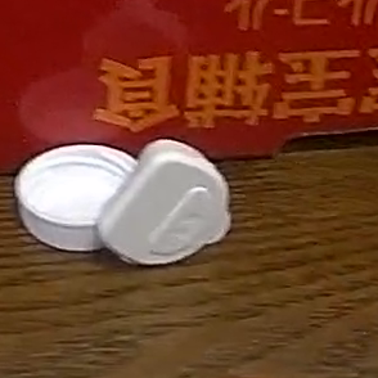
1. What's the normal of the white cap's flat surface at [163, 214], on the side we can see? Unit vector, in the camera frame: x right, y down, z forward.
(0.35, 0.46, -0.82)
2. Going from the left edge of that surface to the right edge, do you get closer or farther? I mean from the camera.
Farther.
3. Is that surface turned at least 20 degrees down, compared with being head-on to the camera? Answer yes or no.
Yes.
